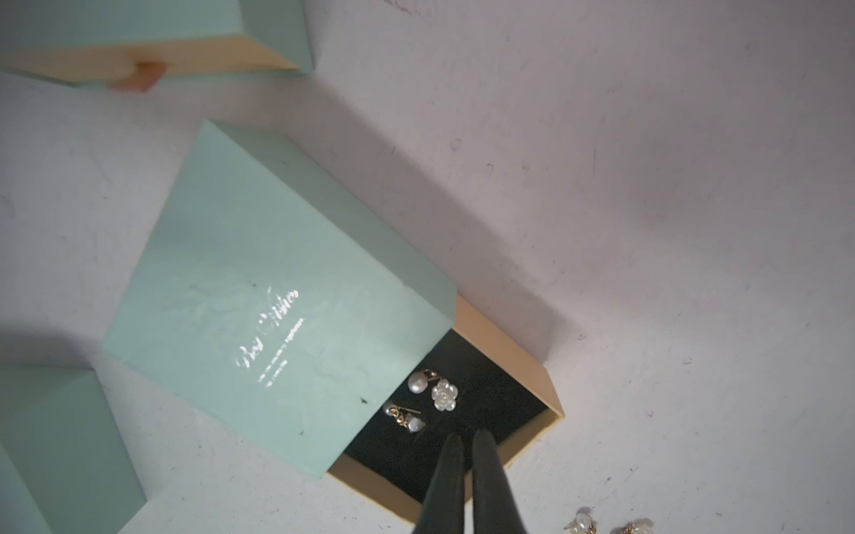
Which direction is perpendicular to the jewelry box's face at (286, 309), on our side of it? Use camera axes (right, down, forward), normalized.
(-0.09, 0.27, -0.96)
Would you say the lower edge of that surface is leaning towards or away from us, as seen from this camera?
Away
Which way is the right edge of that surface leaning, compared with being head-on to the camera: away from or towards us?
Towards
